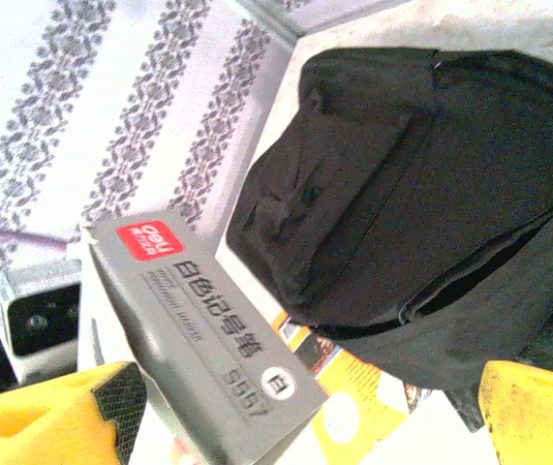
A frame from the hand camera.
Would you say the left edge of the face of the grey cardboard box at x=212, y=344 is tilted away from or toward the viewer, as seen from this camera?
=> Toward
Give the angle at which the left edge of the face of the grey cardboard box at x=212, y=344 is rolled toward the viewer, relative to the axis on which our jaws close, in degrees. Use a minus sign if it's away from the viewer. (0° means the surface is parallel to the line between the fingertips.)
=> 19
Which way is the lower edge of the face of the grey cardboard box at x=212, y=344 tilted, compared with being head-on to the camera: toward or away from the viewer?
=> Toward
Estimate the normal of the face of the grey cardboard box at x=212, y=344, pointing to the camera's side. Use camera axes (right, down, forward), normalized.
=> [0.27, -0.72, -0.64]
